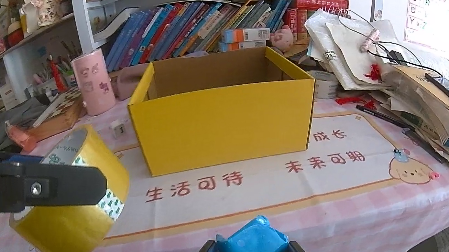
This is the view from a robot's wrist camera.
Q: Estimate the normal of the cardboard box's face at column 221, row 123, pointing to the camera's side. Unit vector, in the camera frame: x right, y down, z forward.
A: [0.15, 0.50, -0.85]
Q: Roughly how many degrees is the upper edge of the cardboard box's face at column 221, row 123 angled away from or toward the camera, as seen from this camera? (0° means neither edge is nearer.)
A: 30° toward the camera
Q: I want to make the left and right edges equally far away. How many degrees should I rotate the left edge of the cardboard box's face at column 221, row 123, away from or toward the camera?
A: turn it 9° away from the camera
